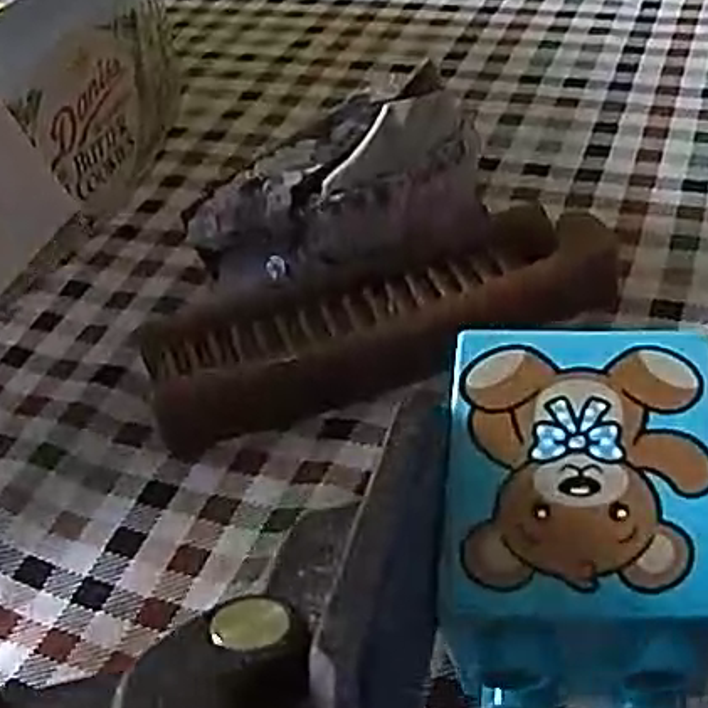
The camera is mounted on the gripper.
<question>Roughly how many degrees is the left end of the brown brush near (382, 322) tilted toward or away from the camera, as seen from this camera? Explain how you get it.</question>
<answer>Ends: left (150, 406); right (614, 235)
Axis, right to left (right, down, forward): [-0.93, 0.35, -0.13]
Result: 10° toward</answer>
